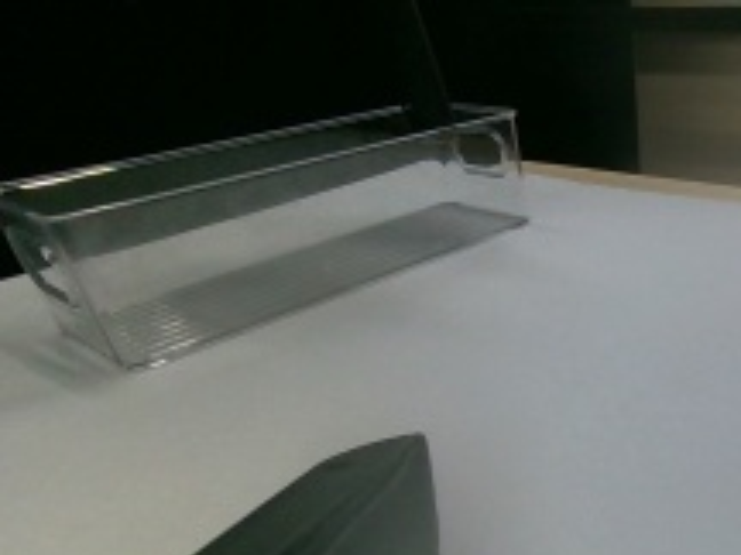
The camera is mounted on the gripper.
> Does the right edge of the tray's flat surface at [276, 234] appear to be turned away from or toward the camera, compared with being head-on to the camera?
away
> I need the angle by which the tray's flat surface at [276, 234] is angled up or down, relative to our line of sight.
11 degrees down
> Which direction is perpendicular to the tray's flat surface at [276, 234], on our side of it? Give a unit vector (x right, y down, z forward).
[0.53, 0.21, -0.82]
